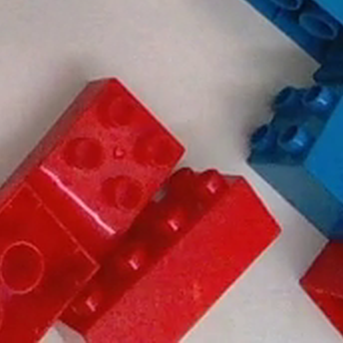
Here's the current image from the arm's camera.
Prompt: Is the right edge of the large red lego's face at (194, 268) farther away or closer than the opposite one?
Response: Farther away.

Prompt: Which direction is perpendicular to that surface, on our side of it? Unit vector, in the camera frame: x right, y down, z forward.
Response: x=0.44, y=0.05, z=-0.90

